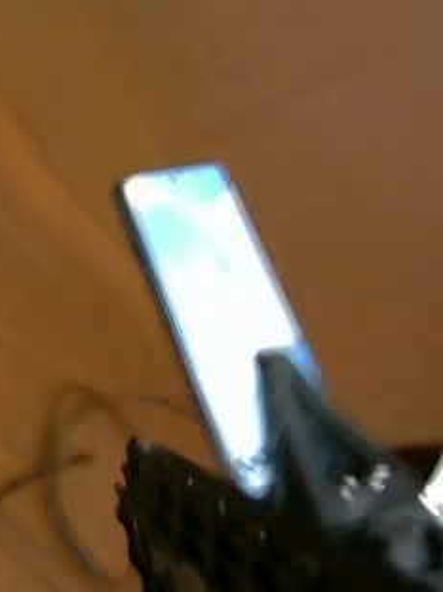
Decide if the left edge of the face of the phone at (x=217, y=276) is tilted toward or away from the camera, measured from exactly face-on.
Toward.
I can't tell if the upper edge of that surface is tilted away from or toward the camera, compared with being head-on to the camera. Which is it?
Away.
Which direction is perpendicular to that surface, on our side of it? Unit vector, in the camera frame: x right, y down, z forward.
x=0.62, y=-0.23, z=-0.75
